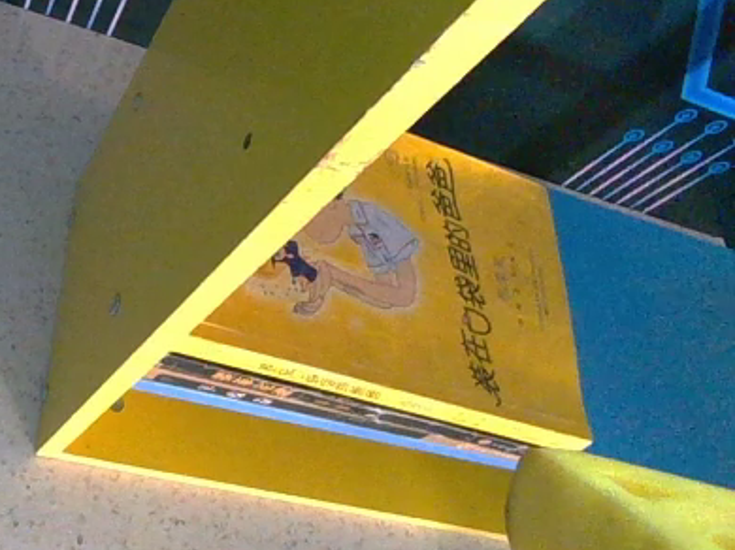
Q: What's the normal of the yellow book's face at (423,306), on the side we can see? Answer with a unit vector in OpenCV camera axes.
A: (0.58, -0.37, -0.72)
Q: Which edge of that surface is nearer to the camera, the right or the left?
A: The left edge.
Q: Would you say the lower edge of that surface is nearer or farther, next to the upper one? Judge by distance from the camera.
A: Nearer.
